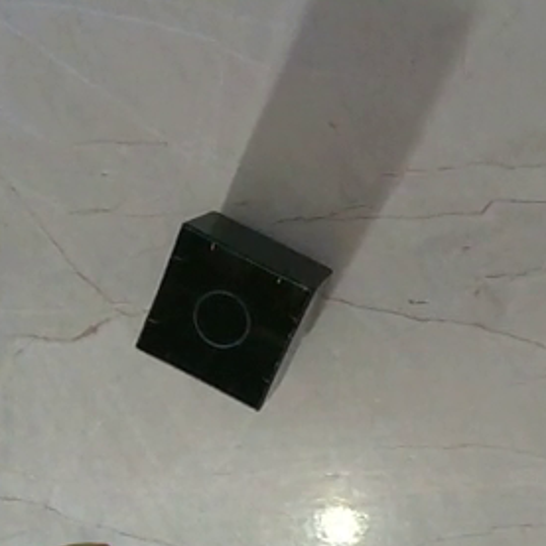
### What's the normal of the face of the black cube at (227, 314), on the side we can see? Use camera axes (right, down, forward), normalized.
(-0.28, 0.22, -0.93)

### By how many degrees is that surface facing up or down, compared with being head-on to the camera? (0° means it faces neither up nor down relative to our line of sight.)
Down by 17°.

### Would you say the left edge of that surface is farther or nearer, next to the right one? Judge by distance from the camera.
Farther.

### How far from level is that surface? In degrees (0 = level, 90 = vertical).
0°.

